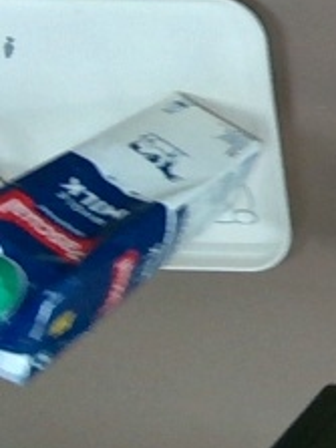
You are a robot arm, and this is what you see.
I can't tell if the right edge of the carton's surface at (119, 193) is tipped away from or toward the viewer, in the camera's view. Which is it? away from the viewer
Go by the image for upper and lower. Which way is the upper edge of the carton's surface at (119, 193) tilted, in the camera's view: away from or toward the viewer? away from the viewer
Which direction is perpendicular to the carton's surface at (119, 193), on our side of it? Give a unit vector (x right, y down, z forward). [0.33, -0.66, -0.67]
